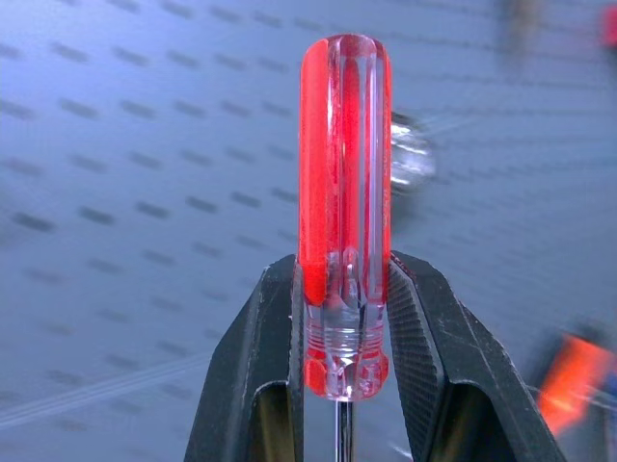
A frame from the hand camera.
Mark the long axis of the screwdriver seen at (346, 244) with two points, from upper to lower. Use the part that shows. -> (349, 34) and (342, 461)
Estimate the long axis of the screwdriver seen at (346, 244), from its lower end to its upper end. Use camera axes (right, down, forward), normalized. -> x=0.00, y=-0.99, z=-0.11
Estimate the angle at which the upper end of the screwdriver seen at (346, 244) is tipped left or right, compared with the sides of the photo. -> 1° right.
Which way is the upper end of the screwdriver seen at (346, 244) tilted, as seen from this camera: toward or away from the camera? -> Toward.
